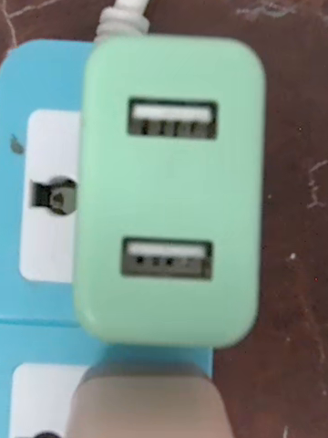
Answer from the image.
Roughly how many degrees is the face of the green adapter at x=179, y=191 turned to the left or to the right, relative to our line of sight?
Right by 6 degrees.

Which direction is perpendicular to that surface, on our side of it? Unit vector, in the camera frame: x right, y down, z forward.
[0.09, 0.02, -1.00]

